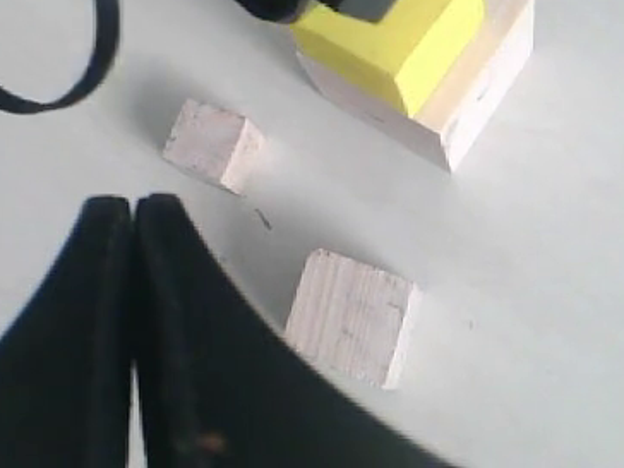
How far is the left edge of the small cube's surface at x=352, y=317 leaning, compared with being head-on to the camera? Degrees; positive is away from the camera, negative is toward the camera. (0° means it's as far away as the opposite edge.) 9
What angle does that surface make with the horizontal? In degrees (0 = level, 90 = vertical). 1°.
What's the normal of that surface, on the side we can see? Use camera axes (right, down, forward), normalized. [-0.19, -0.17, -0.97]
